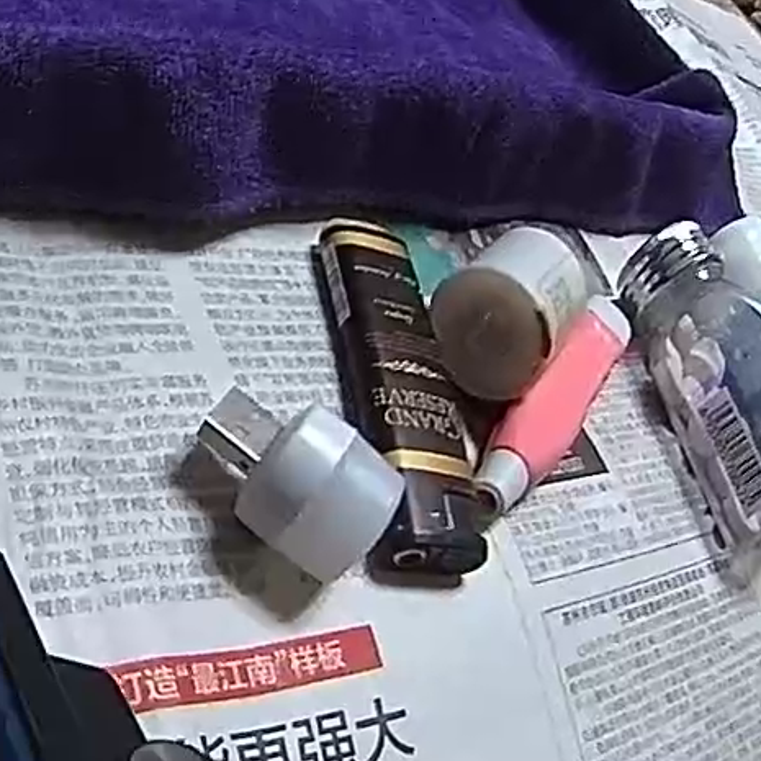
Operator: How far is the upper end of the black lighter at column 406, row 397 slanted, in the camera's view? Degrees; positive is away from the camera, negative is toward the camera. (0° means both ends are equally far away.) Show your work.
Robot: Ends: upper column 344, row 216; lower column 455, row 581
Axis, lower to upper (right, down, forward): (-0.26, -0.81, 0.53)
Result: 32
